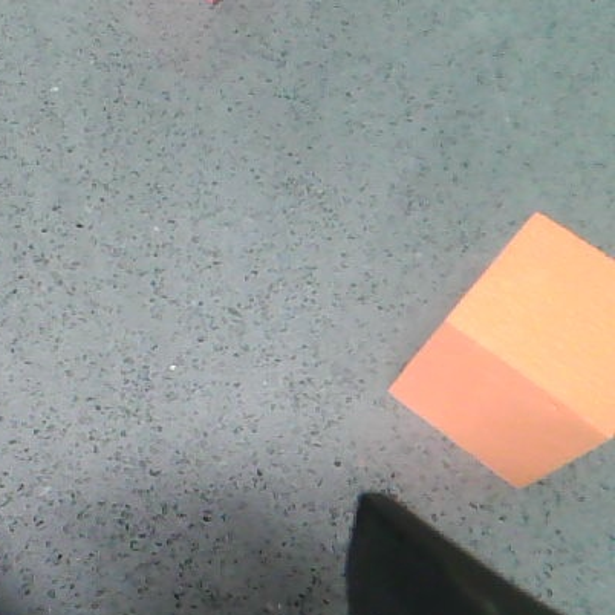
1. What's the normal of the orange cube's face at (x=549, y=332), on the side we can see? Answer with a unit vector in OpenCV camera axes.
(0.21, -0.47, -0.86)
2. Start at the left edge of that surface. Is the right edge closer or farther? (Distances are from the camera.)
farther
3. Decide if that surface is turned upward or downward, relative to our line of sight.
upward
